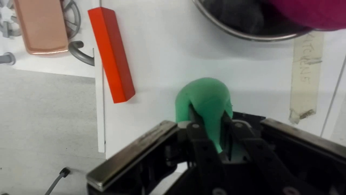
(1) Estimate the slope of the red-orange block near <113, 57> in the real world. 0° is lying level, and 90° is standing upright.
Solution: 0 degrees
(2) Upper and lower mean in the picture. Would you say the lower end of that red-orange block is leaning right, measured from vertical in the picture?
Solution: yes
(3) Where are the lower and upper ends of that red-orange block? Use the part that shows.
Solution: <124, 101> and <101, 7>
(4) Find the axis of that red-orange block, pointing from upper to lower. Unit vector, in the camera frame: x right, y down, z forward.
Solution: x=0.17, y=0.96, z=0.23
